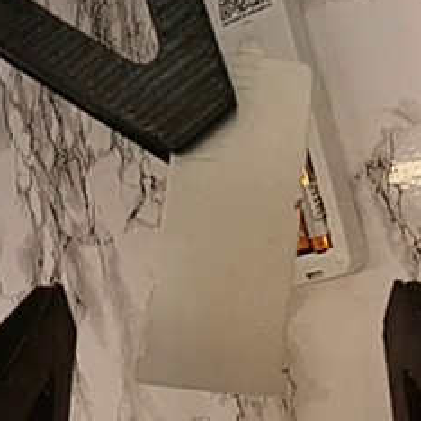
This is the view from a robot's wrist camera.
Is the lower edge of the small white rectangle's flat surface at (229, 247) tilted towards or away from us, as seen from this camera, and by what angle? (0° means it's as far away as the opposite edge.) 6 deg away.
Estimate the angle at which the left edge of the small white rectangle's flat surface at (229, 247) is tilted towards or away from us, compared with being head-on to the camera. 0 deg.
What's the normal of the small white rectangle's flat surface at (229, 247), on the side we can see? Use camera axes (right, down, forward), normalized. x=-0.03, y=0.04, z=-1.00
